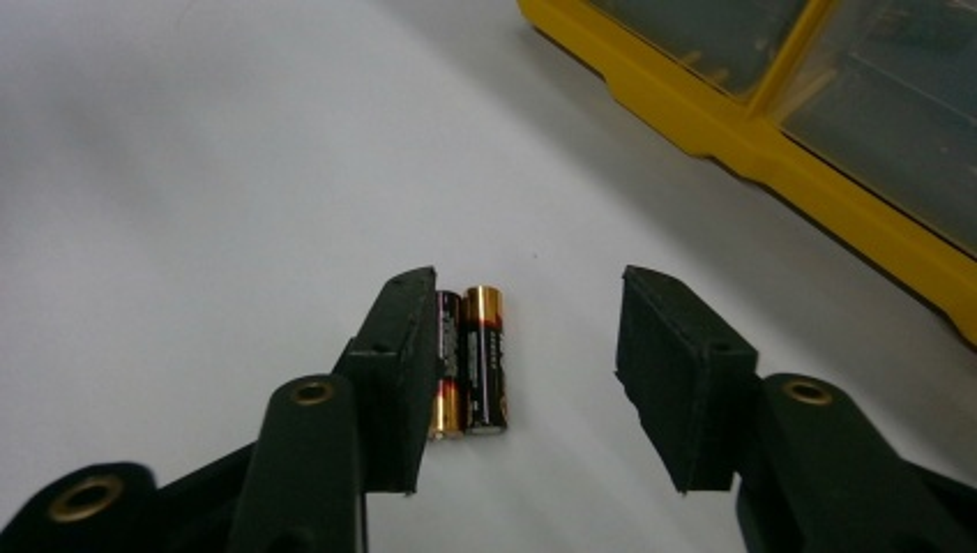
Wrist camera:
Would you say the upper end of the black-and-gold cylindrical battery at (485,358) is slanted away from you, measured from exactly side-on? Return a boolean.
True
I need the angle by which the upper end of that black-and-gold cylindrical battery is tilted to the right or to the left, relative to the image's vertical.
Left by 4°
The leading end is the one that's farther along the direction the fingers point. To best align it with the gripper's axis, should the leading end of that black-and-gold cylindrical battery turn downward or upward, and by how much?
Turn it down by 44°
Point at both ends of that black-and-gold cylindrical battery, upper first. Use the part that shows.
(479,286) and (490,432)
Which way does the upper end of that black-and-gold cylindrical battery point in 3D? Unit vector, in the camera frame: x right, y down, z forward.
[-0.07, -0.88, 0.46]
